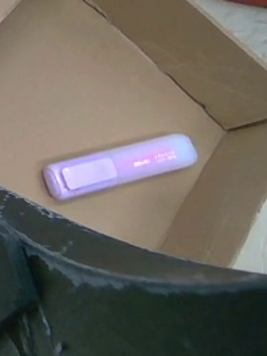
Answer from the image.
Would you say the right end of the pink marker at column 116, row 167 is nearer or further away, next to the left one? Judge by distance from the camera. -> Further away
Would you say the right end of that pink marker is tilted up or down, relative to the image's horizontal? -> Up
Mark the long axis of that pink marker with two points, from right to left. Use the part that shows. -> column 193, row 147 and column 46, row 184
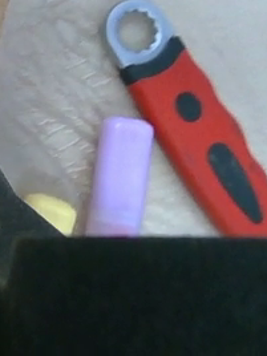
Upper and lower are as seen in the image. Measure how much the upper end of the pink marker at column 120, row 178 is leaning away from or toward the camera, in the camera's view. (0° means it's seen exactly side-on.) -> Toward by 3 degrees
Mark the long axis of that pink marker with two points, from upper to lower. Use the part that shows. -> column 126, row 117 and column 115, row 241
